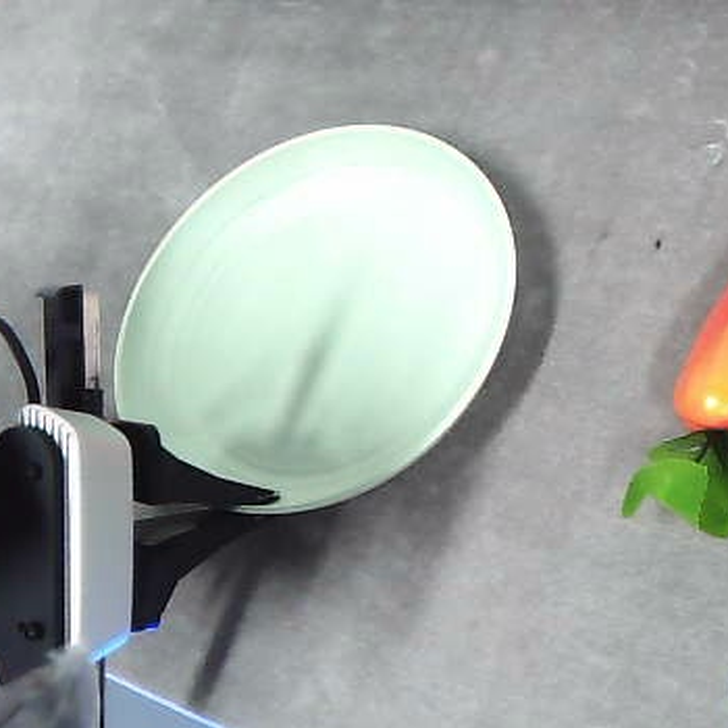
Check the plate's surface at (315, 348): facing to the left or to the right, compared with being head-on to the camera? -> Left
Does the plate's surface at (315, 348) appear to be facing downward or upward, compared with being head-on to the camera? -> Up
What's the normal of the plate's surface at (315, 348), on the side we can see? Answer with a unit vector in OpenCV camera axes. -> [-0.43, -0.41, -0.80]
